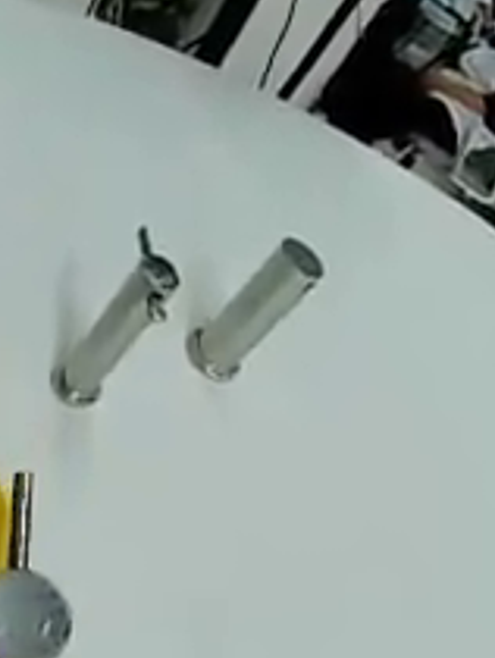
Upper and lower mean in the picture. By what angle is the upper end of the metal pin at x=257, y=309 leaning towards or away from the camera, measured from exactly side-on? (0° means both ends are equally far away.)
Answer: 32° towards
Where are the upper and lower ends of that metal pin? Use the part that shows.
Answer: x=312, y=249 and x=200, y=369
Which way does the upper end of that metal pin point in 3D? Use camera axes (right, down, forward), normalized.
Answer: x=0.59, y=-0.60, z=-0.54
